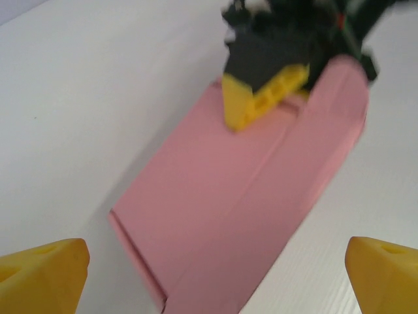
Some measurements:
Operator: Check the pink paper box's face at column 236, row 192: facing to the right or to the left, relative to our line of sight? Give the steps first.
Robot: Normal (right, down, forward): (-0.49, -0.42, -0.76)
Result: Left.
